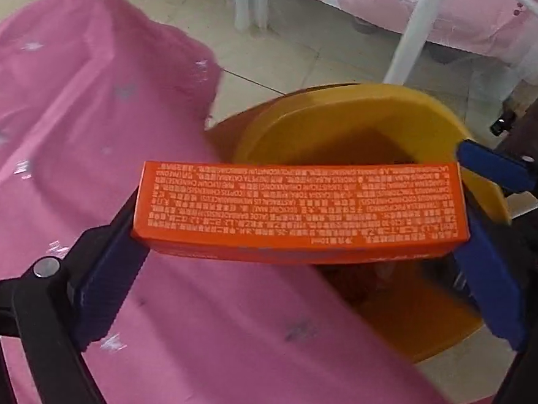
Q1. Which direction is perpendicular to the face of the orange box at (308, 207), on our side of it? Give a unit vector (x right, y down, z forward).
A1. (-0.06, -0.37, -0.93)

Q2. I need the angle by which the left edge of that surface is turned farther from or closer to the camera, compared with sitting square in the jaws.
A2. 1 deg farther.

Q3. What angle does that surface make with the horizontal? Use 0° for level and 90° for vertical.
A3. 8 deg.

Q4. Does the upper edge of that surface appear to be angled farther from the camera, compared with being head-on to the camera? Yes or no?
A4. Yes.

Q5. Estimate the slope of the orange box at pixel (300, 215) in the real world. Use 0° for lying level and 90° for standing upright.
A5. 6 deg.

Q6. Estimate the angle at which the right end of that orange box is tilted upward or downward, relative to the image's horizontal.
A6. 1 deg up.

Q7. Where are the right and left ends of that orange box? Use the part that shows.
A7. (467, 205) and (133, 209)

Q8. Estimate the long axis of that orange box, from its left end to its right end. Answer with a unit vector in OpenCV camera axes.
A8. (1.00, 0.00, -0.07)

